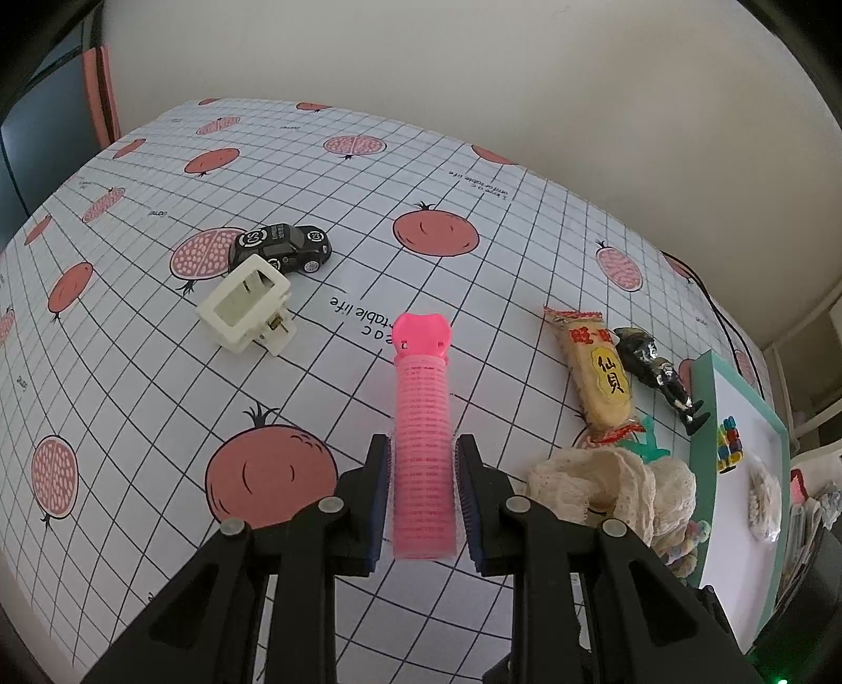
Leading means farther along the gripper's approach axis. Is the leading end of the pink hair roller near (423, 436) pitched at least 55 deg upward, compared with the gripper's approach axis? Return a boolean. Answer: false
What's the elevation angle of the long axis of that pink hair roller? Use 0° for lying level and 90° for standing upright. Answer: 2 deg
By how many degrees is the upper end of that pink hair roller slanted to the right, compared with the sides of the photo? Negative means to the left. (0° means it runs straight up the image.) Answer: -2
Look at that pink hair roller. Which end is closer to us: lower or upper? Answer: lower
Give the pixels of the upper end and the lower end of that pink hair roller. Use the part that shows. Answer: (419, 312) and (427, 559)
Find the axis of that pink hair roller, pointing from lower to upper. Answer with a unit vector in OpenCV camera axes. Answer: (-0.03, -0.83, 0.55)
